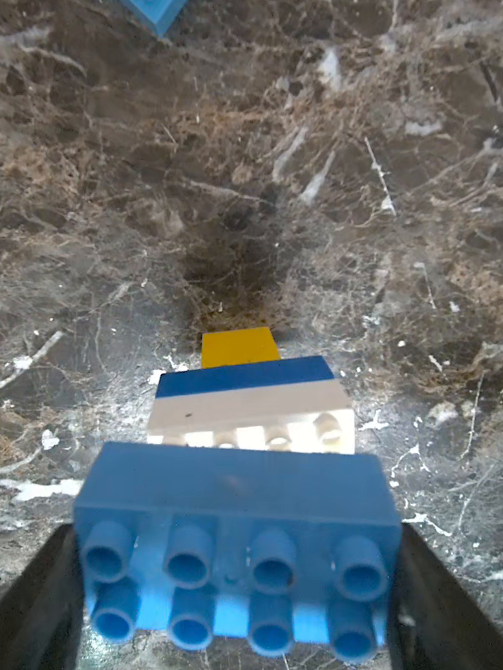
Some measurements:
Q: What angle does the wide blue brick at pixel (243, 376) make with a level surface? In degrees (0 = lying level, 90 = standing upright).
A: 1°
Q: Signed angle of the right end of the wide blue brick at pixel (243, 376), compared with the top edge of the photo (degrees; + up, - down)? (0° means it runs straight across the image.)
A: 7
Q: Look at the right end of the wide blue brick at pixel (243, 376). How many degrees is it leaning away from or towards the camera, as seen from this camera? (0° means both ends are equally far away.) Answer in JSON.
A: {"direction": "away", "degrees": 1}
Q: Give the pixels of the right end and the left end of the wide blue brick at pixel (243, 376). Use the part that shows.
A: (332, 365) and (155, 387)
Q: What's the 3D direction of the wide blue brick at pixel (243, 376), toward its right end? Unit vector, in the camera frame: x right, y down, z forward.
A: (0.99, -0.12, 0.04)
